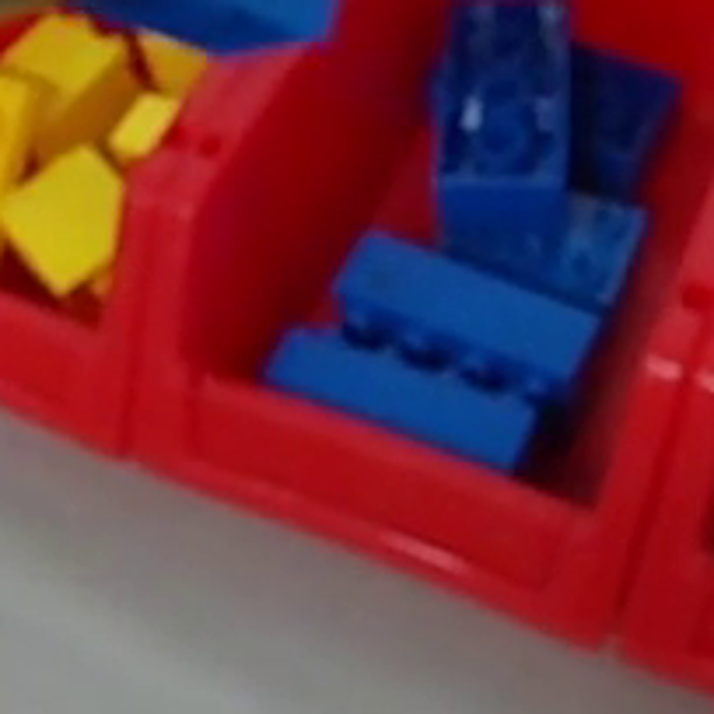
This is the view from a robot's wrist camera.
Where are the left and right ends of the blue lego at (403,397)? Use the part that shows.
(274,349) and (532,445)

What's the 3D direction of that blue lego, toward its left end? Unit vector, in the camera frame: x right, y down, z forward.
(-0.88, -0.32, 0.34)

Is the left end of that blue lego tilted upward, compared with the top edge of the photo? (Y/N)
Y

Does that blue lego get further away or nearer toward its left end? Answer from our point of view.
further away

